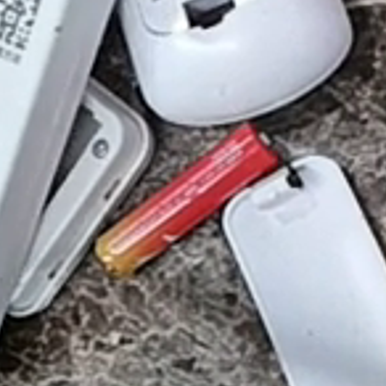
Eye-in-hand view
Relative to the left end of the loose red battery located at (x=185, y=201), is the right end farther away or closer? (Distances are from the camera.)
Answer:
Closer
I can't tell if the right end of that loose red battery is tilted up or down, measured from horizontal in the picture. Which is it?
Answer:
Up
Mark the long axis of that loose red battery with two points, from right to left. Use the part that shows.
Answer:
(x=267, y=138) and (x=102, y=265)
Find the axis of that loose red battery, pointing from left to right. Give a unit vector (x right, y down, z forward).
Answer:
x=0.77, y=-0.59, z=-0.25
